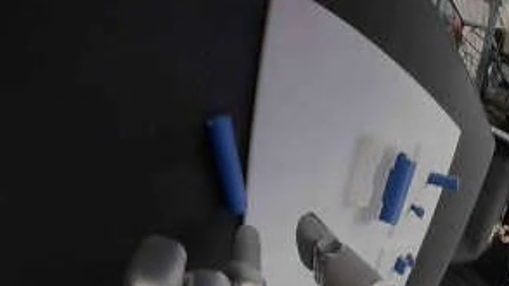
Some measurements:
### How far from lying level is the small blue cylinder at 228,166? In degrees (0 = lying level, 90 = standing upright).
1°

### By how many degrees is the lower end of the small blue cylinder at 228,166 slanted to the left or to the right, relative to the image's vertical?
right by 12°

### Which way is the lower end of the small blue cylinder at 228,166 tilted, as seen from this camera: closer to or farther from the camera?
farther

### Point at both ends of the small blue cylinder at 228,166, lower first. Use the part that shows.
239,215 and 218,115

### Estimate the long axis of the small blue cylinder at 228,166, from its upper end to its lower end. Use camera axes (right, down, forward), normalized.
x=0.19, y=0.95, z=0.26

